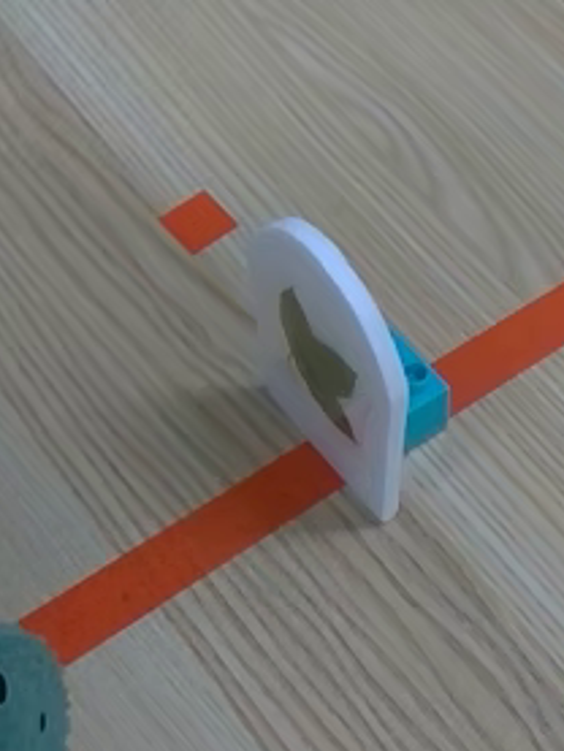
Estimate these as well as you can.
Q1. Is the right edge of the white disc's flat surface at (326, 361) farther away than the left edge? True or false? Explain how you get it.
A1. Normal (right, down, forward): x=-0.83, y=0.47, z=-0.31
Result: false

